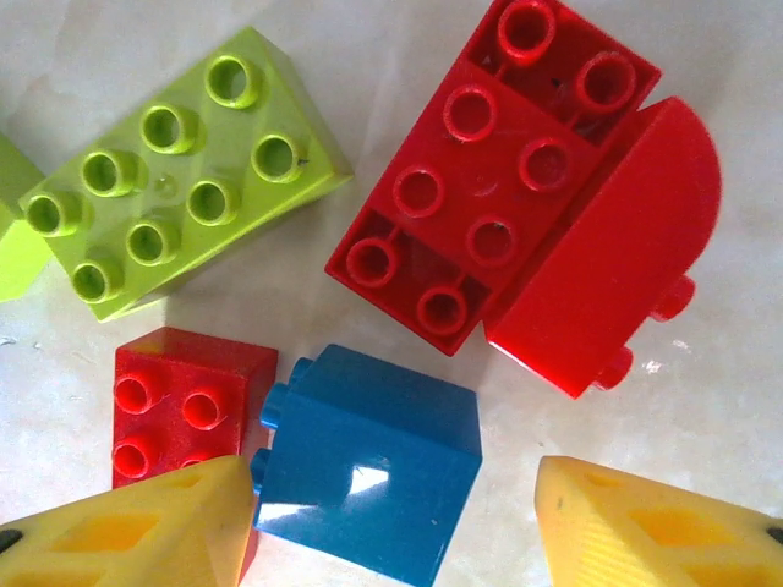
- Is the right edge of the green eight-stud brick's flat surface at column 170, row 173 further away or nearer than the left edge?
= Nearer
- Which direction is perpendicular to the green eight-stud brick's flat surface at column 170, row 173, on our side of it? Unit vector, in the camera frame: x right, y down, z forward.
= x=-0.13, y=0.19, z=-0.97
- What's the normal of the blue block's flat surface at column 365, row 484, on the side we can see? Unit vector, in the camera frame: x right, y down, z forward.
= x=-0.11, y=0.16, z=-0.98
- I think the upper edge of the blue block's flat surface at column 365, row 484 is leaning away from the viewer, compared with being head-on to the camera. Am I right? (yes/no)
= No
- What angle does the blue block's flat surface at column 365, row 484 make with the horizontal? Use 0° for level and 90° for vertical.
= 3°
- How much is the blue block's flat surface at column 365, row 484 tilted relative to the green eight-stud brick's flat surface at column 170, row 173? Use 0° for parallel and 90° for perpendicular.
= 2°
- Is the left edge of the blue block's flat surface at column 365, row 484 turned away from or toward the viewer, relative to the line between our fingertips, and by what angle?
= 6° away
